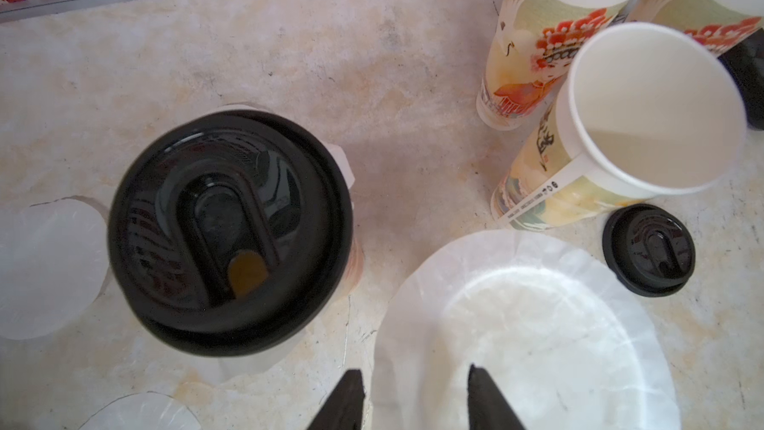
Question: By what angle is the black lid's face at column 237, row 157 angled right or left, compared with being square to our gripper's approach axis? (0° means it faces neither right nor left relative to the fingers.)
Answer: Right by 6°

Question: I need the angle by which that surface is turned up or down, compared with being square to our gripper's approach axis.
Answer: Up by 38°

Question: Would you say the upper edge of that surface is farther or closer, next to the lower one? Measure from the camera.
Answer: Farther

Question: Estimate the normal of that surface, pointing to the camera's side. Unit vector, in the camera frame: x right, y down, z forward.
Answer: (-0.03, -0.22, -0.98)

